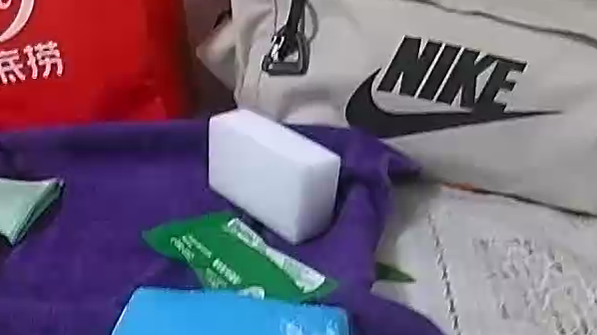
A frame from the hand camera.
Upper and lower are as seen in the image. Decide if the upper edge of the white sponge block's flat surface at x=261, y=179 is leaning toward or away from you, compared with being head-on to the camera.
toward
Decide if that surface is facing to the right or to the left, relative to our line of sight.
left
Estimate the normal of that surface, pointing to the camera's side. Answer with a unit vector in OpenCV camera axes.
x=-0.70, y=0.20, z=-0.69
